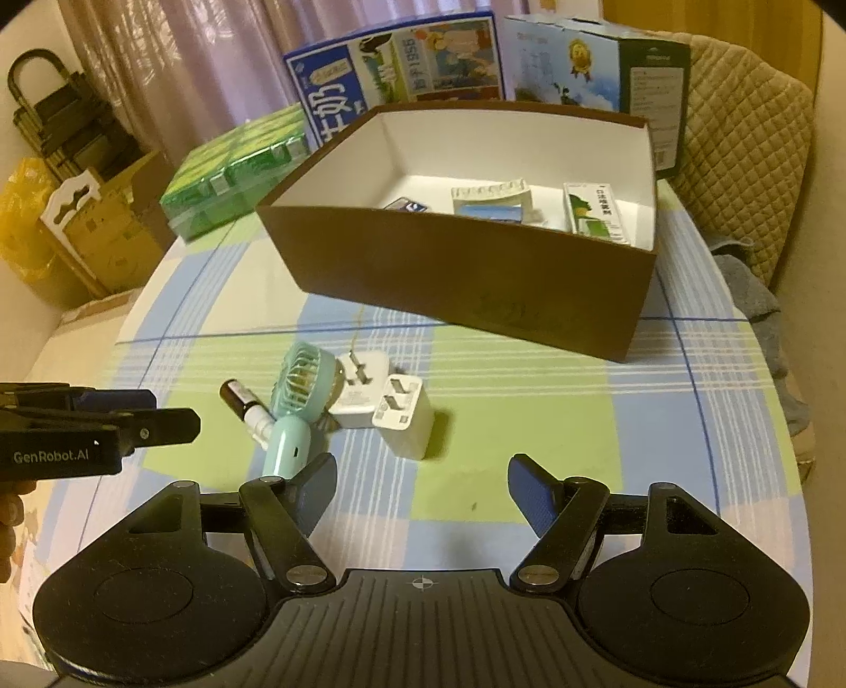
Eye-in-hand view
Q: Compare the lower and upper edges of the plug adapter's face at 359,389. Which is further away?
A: Upper.
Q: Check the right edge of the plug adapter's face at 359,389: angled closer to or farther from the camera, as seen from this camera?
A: Closer.
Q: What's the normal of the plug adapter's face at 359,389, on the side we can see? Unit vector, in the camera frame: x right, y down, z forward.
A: (-0.14, -0.59, -0.80)
